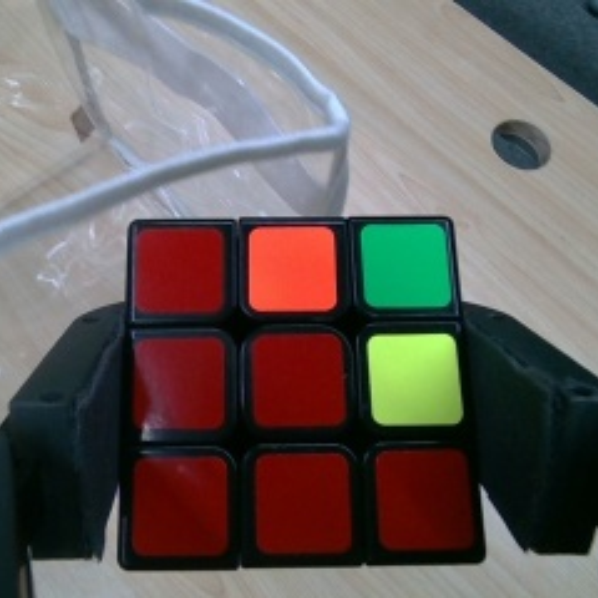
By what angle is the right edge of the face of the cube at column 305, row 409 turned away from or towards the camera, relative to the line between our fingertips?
1° towards
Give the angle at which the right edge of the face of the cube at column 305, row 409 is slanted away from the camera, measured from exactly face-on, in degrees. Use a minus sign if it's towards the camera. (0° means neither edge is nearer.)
6
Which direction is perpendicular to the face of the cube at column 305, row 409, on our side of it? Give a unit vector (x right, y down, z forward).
(0.09, -0.25, -0.96)
